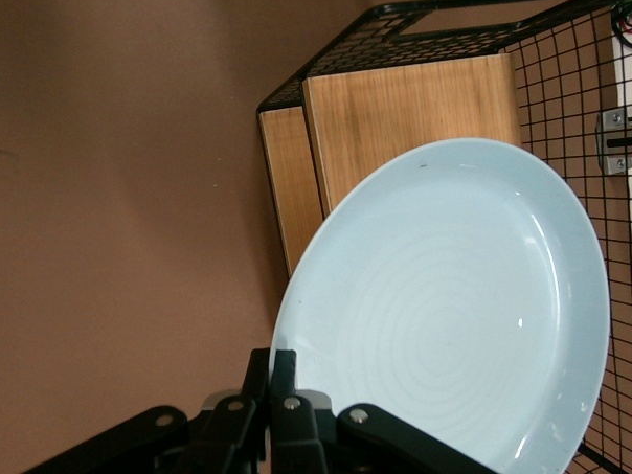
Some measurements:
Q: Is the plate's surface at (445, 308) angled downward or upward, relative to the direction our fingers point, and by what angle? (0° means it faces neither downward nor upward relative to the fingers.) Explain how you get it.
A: Normal (right, down, forward): (0.32, 0.16, -0.93)
Fingers: (-0.05, -0.15, 0.99)
Result: down by 1°
